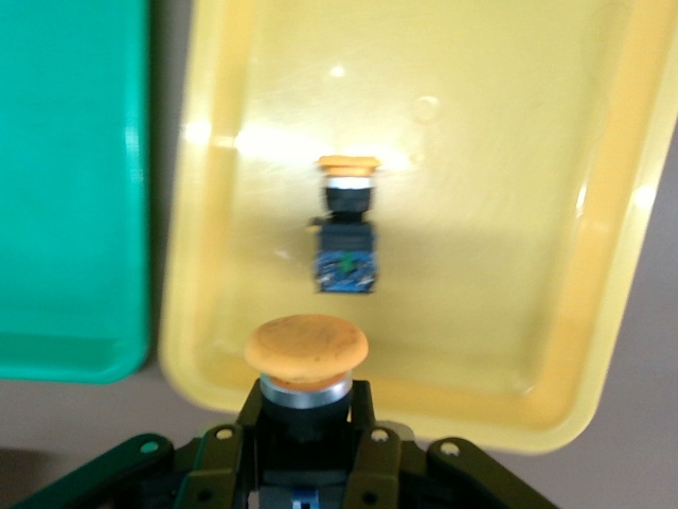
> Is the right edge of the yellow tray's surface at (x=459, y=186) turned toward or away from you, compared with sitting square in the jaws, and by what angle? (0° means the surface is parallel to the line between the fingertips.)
0°
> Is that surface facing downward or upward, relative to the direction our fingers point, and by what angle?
down by 2°
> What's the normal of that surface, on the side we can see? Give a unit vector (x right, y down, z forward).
[0.00, 0.15, -0.99]
